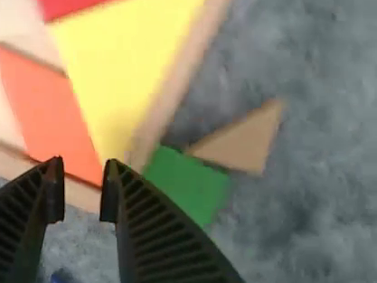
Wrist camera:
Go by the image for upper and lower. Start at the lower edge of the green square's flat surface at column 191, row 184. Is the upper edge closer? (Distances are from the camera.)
Yes.
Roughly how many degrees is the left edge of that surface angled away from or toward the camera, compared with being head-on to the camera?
19° toward the camera.
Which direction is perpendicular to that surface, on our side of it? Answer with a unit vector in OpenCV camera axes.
[0.31, 0.21, -0.93]
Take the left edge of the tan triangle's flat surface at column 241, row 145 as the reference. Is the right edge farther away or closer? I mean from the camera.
Farther away.
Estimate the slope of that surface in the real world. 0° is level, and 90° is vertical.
3°.
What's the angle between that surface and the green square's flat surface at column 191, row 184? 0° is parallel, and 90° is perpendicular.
3°.
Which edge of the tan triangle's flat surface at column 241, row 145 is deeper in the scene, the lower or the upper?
The lower edge.
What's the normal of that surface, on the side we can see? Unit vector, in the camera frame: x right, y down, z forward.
[0.27, 0.19, -0.94]
